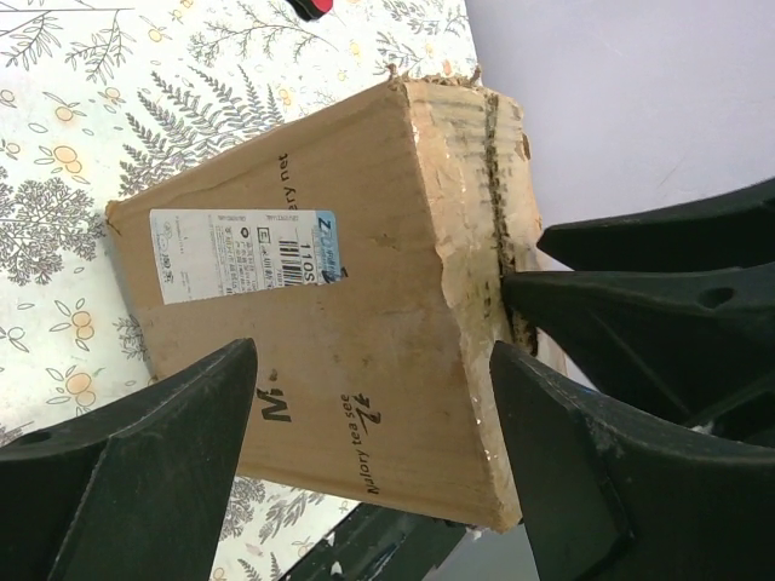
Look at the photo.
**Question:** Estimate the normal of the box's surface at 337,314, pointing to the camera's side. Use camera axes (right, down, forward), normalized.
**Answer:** [-0.56, 0.24, -0.79]

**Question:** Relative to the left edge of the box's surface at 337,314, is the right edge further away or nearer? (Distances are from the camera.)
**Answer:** Nearer

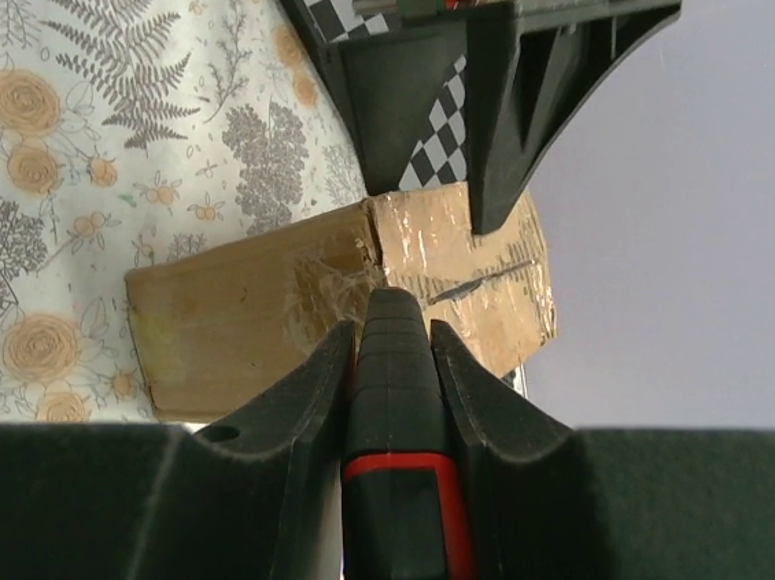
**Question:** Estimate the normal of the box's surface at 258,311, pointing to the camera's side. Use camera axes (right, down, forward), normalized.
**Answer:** [-0.63, 0.17, -0.76]

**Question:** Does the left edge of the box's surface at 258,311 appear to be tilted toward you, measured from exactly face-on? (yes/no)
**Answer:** No

